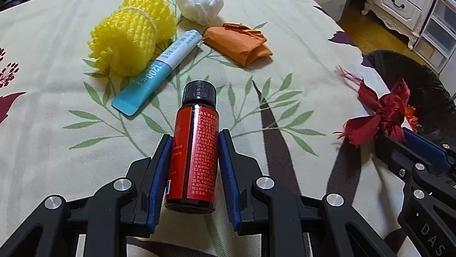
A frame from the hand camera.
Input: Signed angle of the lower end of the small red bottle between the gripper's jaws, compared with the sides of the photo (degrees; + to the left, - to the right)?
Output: 6
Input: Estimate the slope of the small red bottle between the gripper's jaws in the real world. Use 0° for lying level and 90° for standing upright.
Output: 0°
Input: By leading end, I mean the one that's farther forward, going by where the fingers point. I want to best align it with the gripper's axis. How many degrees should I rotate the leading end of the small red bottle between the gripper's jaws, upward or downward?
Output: Turn it 32° downward
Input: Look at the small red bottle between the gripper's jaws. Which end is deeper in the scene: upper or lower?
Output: The upper end
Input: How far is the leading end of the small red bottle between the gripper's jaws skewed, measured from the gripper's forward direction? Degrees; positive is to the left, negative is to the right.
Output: -7
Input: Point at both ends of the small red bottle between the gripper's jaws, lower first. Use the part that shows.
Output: (187, 213) and (201, 80)
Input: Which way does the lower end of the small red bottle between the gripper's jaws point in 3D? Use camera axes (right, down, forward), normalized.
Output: x=-0.01, y=0.85, z=-0.53
